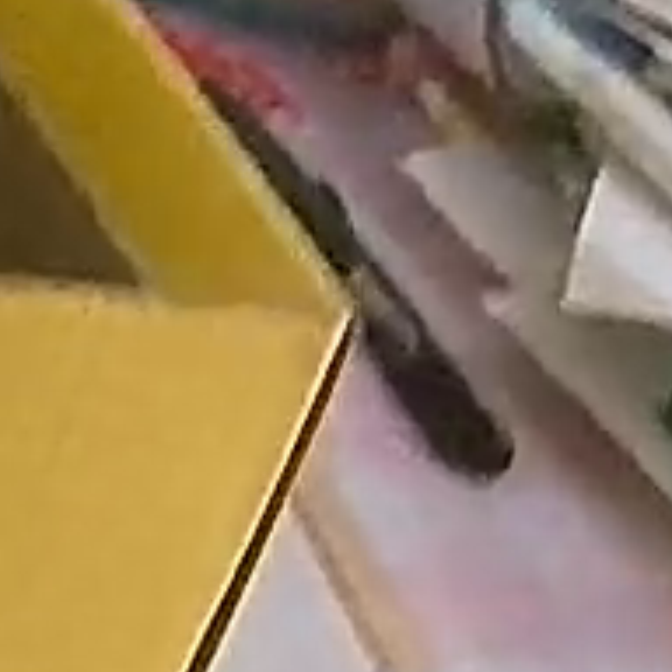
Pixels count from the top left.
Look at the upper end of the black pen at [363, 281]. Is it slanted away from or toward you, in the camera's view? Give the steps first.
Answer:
Ends: upper [227, 85]; lower [492, 483]
Axis, lower to upper (right, down, forward): x=-0.41, y=-0.59, z=0.70
Result: Away
